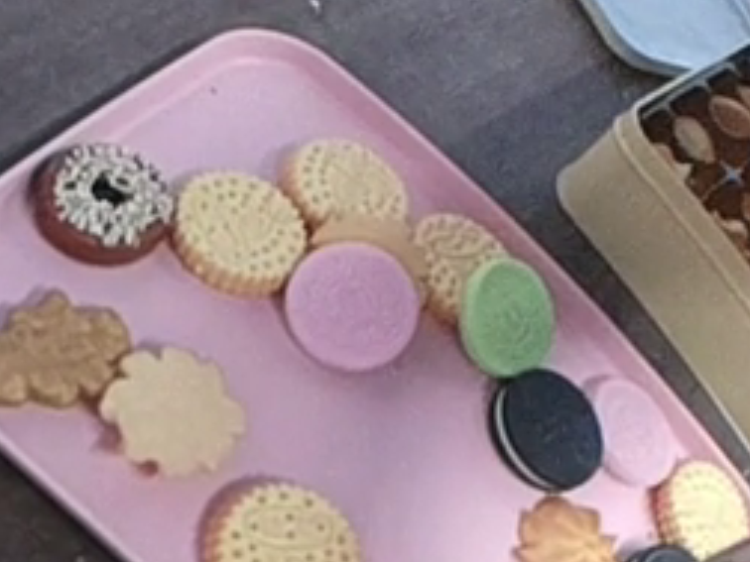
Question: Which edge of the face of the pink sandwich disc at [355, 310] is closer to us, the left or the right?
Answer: left

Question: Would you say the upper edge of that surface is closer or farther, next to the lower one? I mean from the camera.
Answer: farther

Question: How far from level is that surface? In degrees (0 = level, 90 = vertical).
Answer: 24 deg

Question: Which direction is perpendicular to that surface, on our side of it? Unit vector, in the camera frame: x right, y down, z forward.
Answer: [0.22, -0.25, -0.94]

